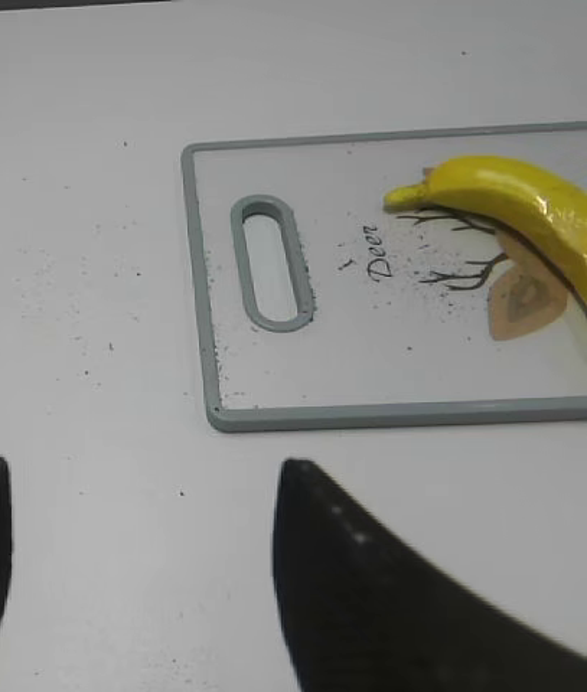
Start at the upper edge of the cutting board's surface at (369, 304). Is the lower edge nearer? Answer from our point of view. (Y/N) Y
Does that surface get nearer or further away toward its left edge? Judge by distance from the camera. Nearer.
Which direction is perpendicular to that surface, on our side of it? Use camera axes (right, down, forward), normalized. x=0.13, y=-0.58, z=-0.81
